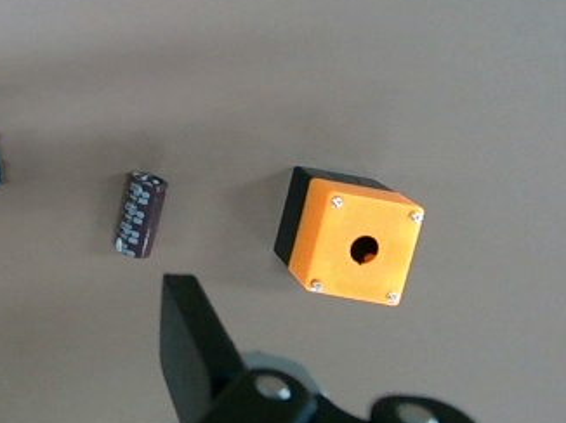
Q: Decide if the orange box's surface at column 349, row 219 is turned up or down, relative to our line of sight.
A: Down
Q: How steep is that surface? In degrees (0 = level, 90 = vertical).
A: 3°
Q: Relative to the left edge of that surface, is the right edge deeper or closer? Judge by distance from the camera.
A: Deeper
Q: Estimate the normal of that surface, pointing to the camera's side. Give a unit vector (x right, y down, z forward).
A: (0.32, 0.32, -0.89)
